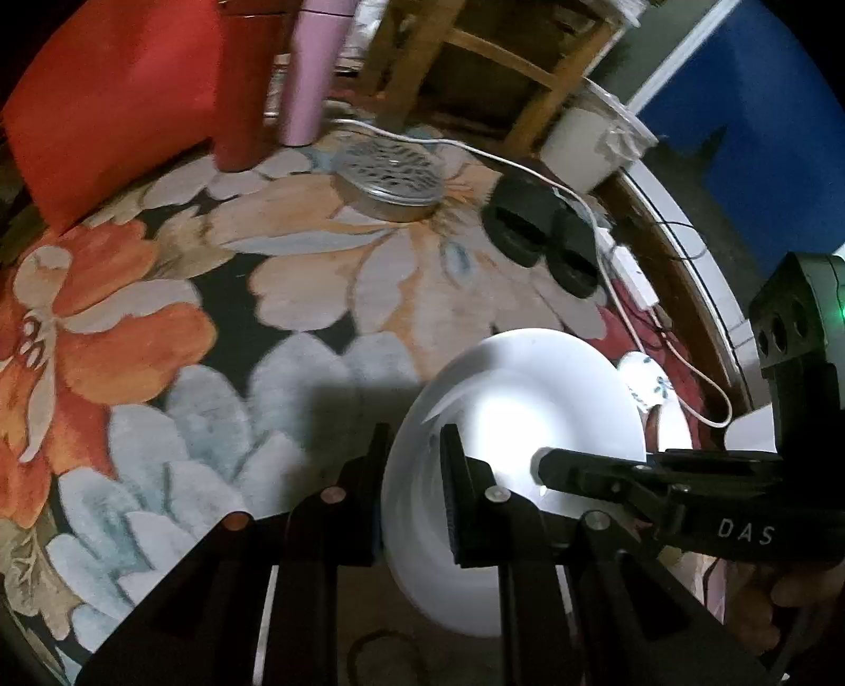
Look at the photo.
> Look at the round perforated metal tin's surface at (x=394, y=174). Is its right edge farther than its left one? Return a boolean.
true
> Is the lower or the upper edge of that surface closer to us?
the lower edge
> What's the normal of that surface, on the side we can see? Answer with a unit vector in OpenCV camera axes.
[0.38, -0.46, -0.81]
